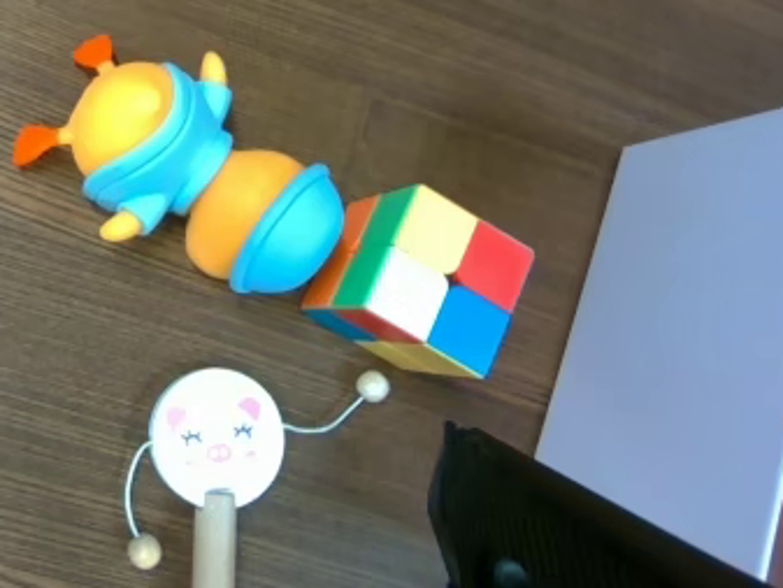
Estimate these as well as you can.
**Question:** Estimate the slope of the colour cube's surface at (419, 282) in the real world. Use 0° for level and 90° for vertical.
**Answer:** 1 degree

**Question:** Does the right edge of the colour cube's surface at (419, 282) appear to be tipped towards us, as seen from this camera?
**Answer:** no

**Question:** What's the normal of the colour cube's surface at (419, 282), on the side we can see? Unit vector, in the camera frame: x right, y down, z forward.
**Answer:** [0.51, -0.03, -0.86]

